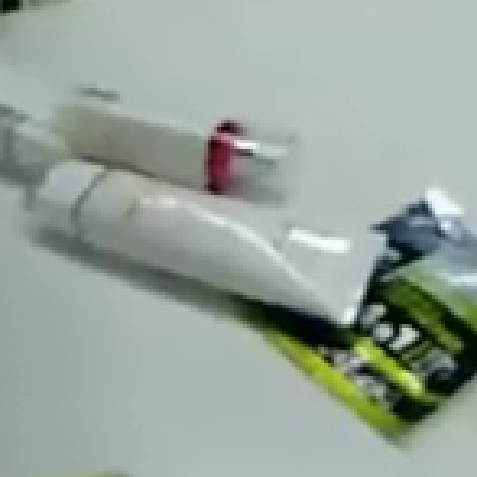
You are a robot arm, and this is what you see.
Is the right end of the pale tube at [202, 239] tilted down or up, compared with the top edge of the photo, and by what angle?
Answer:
17 degrees down.
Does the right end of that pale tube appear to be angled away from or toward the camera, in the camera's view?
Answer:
Toward.
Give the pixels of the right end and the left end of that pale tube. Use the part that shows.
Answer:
[375, 289] and [34, 183]
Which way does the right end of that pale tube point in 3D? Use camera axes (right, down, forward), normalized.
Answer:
x=0.91, y=0.26, z=-0.32
